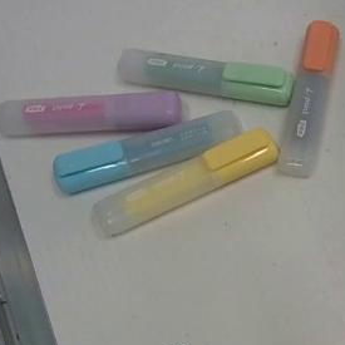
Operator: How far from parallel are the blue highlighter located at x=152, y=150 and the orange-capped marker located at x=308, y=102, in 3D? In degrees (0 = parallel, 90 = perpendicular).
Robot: 60°
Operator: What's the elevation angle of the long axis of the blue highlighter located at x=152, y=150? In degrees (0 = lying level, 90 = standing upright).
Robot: 1°
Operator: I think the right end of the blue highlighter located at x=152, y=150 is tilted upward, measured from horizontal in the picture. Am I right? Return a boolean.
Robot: true
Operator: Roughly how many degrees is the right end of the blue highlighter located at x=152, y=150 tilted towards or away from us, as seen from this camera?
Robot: 5° towards
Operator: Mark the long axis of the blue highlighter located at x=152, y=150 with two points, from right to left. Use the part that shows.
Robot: x=240, y=122 and x=56, y=180
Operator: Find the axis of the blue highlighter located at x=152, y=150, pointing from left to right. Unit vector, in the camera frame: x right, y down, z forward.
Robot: x=0.94, y=-0.34, z=-0.06
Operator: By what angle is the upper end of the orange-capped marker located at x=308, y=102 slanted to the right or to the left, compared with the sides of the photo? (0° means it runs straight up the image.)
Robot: 10° right
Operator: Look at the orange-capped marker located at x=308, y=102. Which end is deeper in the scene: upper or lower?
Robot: upper
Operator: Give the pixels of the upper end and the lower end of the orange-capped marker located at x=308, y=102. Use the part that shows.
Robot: x=324, y=20 and x=295, y=176
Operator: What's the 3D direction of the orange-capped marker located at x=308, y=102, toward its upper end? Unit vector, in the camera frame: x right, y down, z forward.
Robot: x=0.25, y=-0.88, z=0.41
